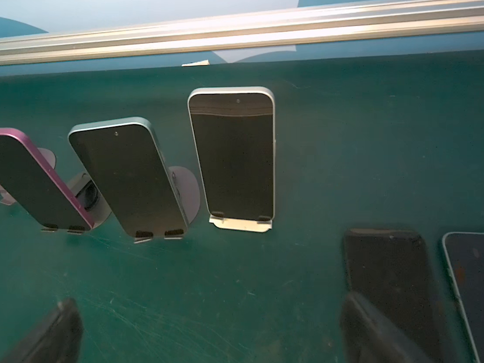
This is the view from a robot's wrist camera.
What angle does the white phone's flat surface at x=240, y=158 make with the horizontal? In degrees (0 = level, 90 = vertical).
73 deg.
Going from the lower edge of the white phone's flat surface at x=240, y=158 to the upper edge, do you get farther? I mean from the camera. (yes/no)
No.
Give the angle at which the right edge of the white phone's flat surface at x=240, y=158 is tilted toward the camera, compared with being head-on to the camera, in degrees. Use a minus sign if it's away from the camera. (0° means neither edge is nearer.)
8
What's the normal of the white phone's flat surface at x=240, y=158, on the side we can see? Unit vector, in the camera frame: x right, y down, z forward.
[-0.11, 0.71, -0.69]
